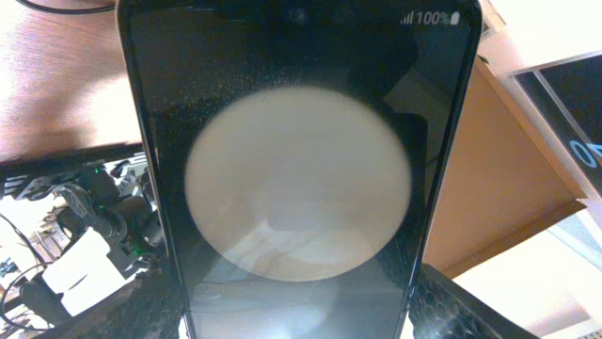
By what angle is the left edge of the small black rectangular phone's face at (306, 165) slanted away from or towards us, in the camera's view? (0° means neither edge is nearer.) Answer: 0 degrees
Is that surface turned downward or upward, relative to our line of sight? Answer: downward
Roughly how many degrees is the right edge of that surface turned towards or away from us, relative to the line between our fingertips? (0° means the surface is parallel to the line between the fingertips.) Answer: towards us by 1 degree
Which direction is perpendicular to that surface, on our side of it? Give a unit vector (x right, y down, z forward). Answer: (-0.01, 0.41, -0.91)
